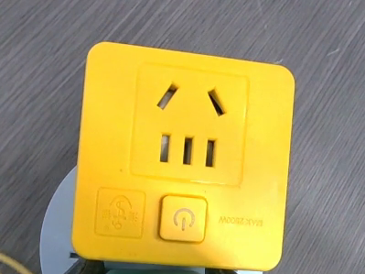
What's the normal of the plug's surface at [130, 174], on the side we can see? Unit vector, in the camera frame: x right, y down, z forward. x=0.17, y=-0.20, z=-0.97
